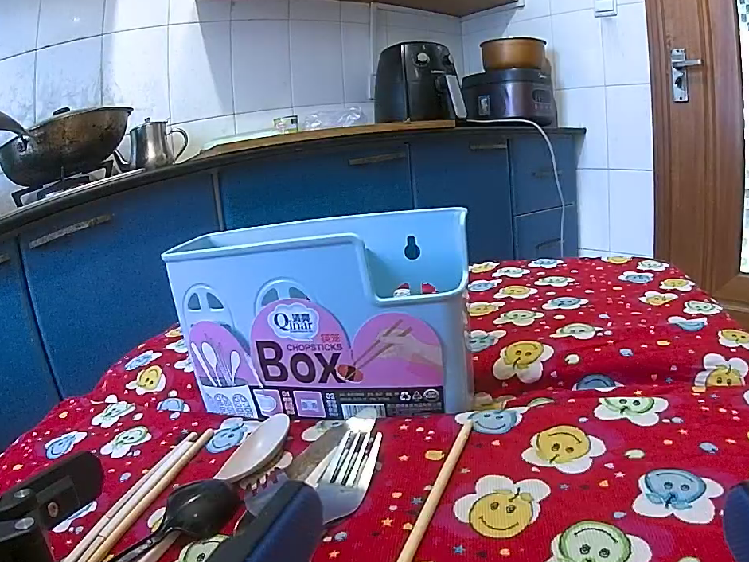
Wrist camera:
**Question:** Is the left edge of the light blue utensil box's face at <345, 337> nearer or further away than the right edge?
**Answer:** Further away.

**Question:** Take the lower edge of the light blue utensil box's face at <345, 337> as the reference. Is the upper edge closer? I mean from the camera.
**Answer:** Yes.

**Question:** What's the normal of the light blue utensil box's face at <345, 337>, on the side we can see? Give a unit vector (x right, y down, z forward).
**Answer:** [-0.20, 0.30, -0.93]

